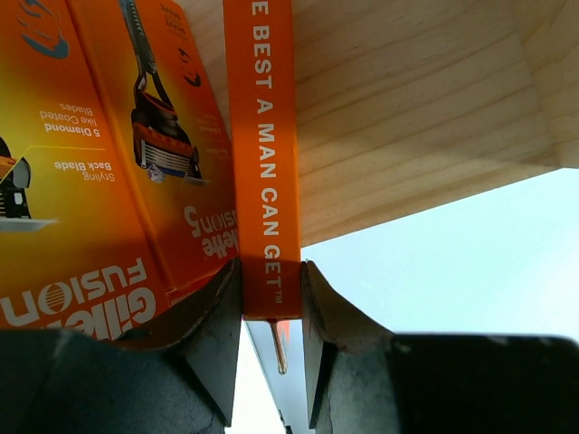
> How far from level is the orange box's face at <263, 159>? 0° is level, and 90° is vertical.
73 degrees
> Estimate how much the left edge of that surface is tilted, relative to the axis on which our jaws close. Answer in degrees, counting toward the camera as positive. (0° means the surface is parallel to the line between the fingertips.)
-2
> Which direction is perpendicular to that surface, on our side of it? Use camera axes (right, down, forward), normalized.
[-0.04, 0.14, -0.99]
